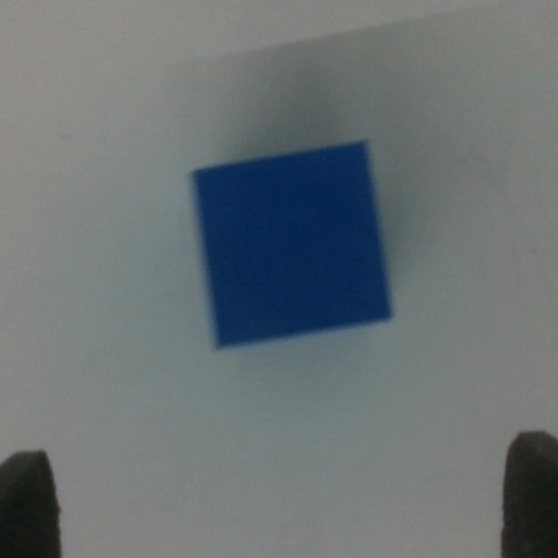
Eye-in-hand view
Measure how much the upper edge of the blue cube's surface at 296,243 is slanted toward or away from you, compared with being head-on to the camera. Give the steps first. Normal (right, down, forward): [0.02, -0.05, -1.00]
Result: 5 deg away
